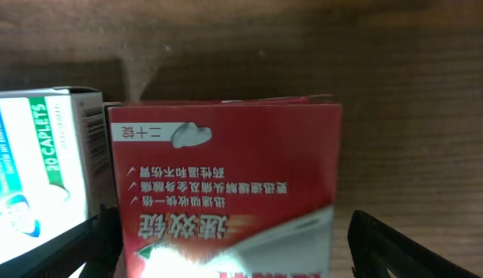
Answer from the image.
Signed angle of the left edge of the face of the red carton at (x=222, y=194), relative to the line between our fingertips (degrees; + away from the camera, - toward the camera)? 2
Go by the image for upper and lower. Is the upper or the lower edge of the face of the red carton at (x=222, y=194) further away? Lower
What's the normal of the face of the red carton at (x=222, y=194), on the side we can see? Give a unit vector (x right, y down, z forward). [-0.01, 0.18, -0.98]
